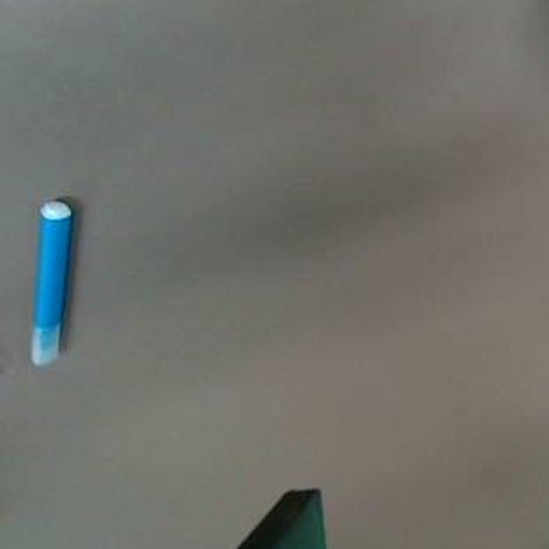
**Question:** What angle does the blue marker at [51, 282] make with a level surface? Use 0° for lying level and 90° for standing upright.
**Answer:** 3°

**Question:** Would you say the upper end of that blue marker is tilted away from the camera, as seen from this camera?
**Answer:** No

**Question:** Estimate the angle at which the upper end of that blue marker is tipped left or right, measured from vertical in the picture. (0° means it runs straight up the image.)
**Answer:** 5° right

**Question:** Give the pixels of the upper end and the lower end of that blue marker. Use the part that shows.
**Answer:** [59, 202] and [43, 364]

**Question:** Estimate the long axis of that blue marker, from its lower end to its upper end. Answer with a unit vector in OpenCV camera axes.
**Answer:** x=0.21, y=-0.74, z=-0.64

